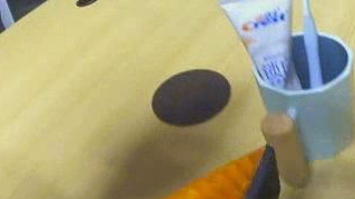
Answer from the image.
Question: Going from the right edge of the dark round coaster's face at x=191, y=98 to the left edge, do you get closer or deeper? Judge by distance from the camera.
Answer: deeper

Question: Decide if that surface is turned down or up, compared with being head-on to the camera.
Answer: up

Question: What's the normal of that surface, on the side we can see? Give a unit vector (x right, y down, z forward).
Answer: x=-0.34, y=-0.66, z=-0.67

